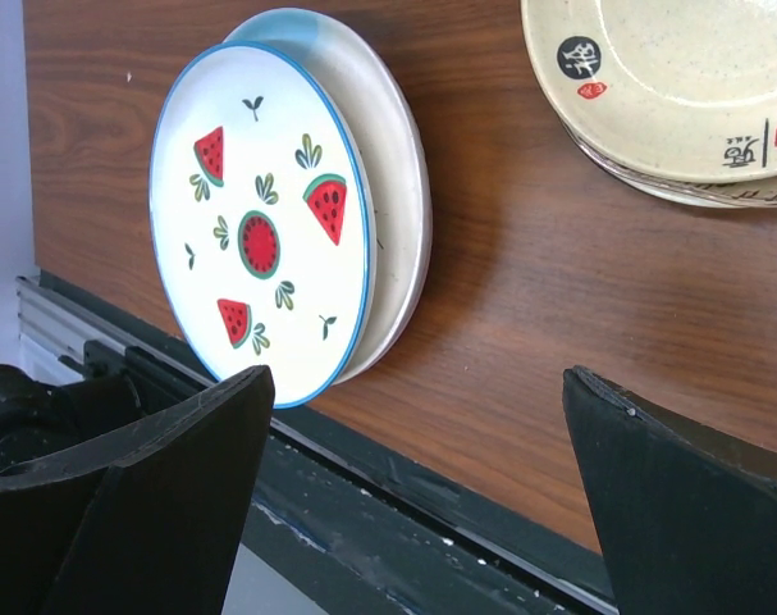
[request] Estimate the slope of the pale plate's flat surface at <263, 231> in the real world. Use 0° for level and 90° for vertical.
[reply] 6 degrees
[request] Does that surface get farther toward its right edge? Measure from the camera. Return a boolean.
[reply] False
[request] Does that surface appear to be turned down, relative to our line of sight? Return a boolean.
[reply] True
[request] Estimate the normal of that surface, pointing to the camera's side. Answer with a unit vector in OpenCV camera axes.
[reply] (-0.65, 0.19, -0.73)
